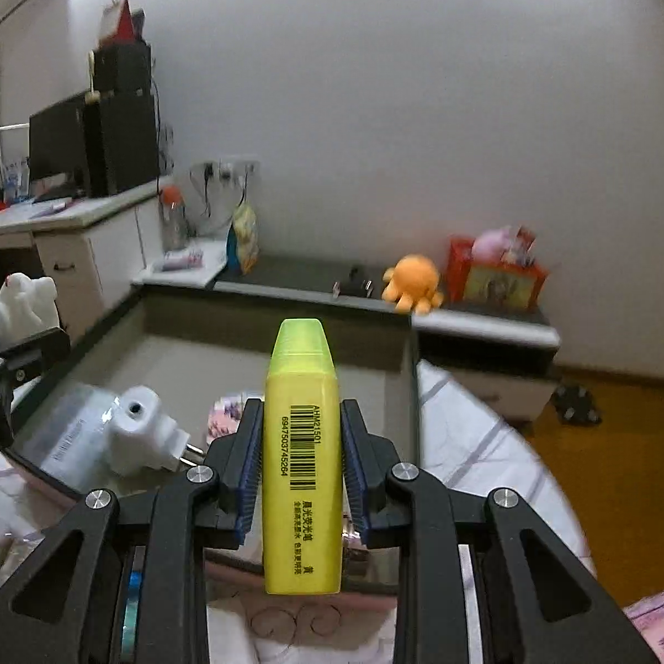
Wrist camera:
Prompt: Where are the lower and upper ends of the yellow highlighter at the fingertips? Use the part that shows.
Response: (301, 594) and (303, 319)

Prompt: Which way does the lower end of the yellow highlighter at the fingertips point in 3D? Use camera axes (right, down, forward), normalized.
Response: [0.04, 0.85, -0.52]

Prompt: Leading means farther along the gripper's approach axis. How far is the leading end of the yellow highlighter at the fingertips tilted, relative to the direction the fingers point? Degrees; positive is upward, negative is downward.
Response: 42

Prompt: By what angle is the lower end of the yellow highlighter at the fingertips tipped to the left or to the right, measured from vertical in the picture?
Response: 1 degree left

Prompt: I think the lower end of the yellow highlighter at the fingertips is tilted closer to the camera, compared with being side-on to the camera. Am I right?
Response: yes

